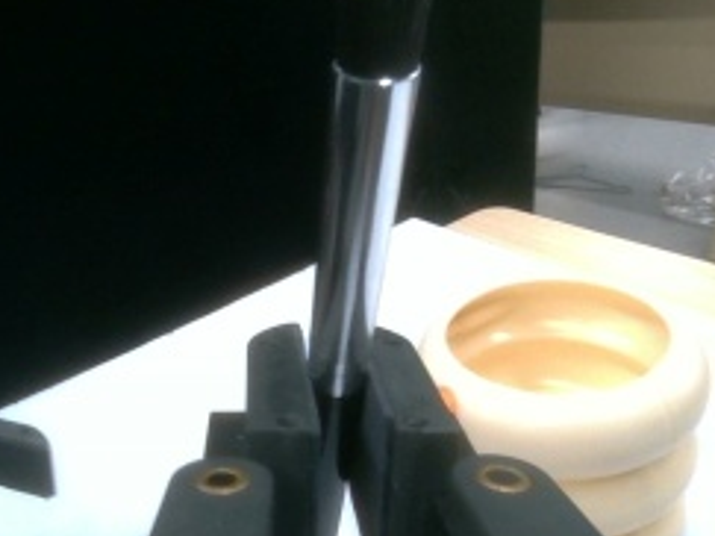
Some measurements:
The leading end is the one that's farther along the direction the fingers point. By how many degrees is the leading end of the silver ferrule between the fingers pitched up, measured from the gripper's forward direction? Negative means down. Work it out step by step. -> Ends: lower column 333, row 396; upper column 377, row 68
Axis, upper to lower (right, down, forward): [-0.11, 0.81, 0.57]
Fingers: [-0.14, -0.21, 0.97]
Result: -67
